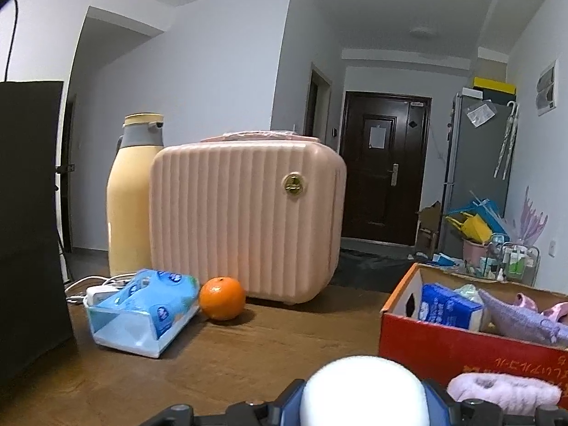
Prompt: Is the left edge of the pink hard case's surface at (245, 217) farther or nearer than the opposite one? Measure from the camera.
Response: Farther.

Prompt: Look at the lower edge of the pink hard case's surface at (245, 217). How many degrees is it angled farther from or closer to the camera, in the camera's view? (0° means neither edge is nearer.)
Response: 7 degrees farther from the camera.

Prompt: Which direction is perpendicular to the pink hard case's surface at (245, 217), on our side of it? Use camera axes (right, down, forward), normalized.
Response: (-0.33, 0.10, -0.94)

